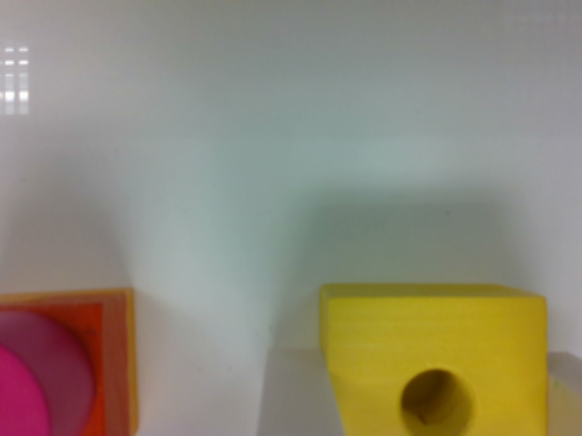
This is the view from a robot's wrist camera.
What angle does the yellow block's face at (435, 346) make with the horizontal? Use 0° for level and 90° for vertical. 1°
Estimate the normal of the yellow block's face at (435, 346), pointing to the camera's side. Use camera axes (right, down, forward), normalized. x=0.01, y=0.01, z=-1.00
